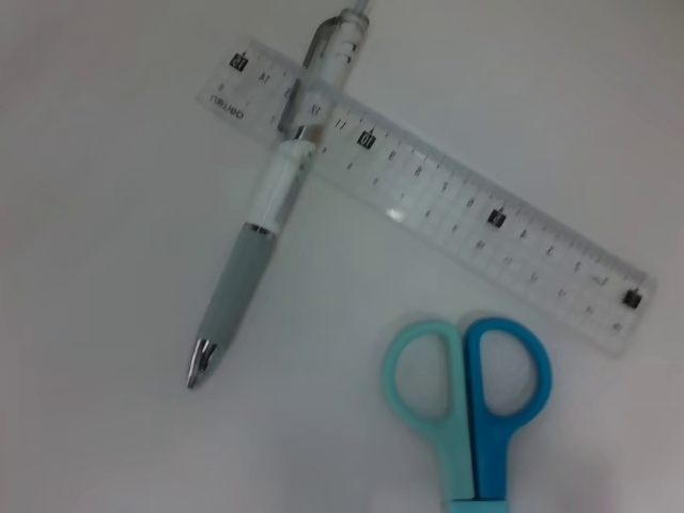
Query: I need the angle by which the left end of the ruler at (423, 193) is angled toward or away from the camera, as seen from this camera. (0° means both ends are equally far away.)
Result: 4 degrees away from the camera
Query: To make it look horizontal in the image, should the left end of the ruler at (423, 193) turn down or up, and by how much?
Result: turn it 31 degrees down
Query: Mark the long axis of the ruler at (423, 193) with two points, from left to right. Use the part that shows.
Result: (213, 66) and (641, 324)
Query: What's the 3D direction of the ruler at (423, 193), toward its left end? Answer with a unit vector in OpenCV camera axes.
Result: x=-0.84, y=-0.53, z=0.12
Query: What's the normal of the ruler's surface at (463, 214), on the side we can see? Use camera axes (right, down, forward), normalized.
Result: x=-0.03, y=-0.18, z=-0.98
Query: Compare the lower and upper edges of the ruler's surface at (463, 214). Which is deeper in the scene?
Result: the upper edge
